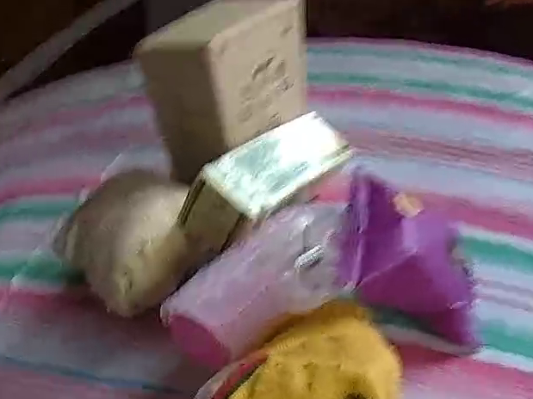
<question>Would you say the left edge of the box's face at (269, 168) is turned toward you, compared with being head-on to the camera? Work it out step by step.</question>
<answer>Normal (right, down, forward): [0.35, -0.63, -0.69]
Result: Yes.</answer>
